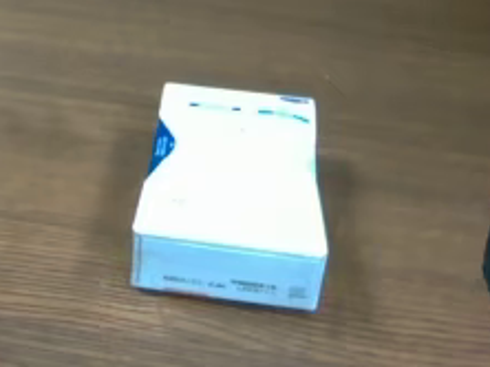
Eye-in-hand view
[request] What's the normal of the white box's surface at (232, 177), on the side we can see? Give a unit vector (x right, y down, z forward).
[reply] [0.14, -0.72, -0.68]
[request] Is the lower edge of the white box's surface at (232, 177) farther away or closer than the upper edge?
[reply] closer
